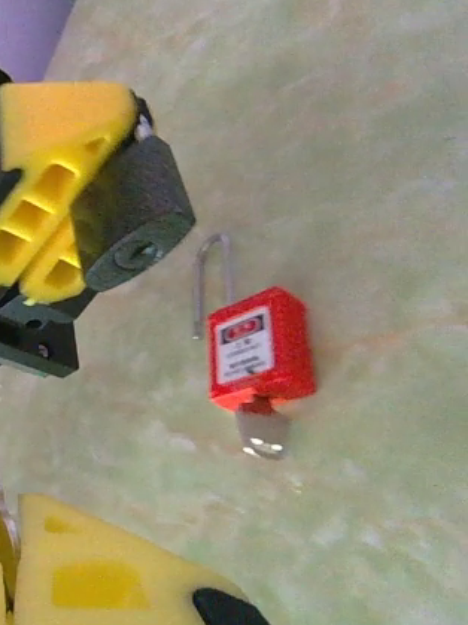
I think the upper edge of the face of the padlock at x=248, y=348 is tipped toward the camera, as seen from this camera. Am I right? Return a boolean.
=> false
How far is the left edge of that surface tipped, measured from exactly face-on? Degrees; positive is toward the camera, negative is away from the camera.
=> -39
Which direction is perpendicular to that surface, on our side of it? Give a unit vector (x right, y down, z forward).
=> x=-0.61, y=-0.39, z=-0.69
